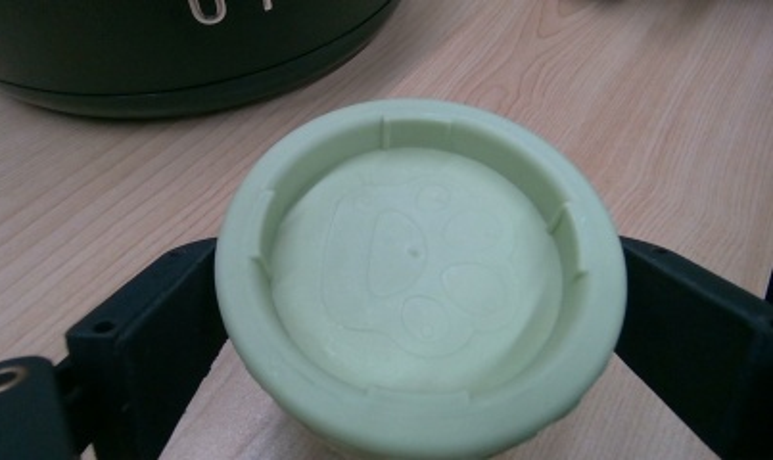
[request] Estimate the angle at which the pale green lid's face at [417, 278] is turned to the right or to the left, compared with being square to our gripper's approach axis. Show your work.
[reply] Normal (right, down, forward): x=0.03, y=-0.46, z=-0.89
Fingers: x=-0.05, y=-0.30, z=0.95
Result: To the left by 1°
